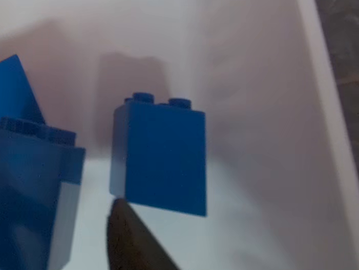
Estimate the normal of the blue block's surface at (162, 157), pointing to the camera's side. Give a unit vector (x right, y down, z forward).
(0.32, -0.08, -0.94)

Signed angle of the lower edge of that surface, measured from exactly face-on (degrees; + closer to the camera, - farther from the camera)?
1

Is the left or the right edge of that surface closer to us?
left

